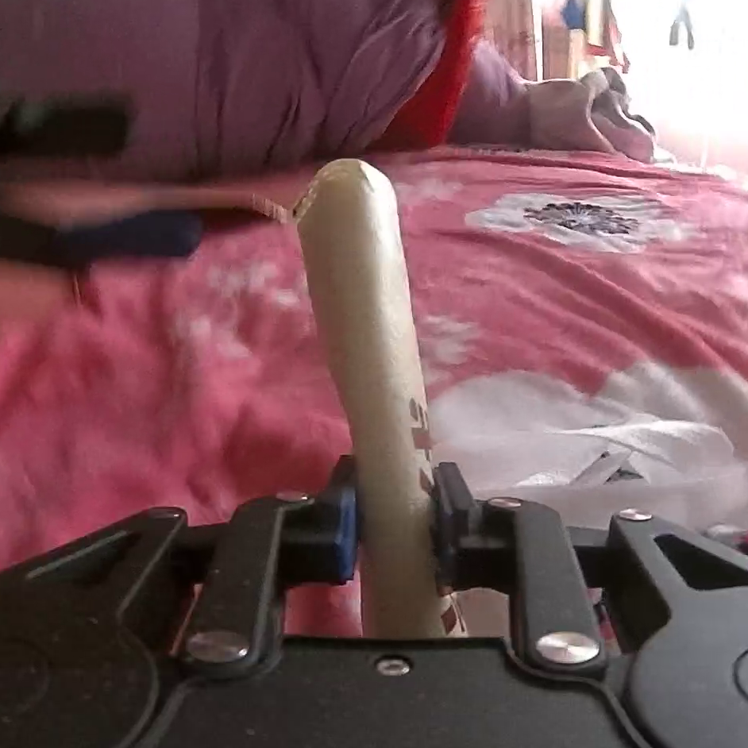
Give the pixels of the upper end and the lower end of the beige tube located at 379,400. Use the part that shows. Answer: 345,159 and 415,639
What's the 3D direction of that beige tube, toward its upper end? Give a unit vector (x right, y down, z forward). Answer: x=-0.14, y=-0.99, z=0.01
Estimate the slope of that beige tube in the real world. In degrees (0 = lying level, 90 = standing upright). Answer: 59 deg
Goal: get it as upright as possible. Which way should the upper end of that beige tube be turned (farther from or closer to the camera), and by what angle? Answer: turn it closer to the camera by 30 deg
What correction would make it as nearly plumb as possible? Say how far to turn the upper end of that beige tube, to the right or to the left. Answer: turn it to the right by 7 deg
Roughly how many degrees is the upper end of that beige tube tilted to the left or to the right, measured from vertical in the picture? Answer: to the left by 8 deg
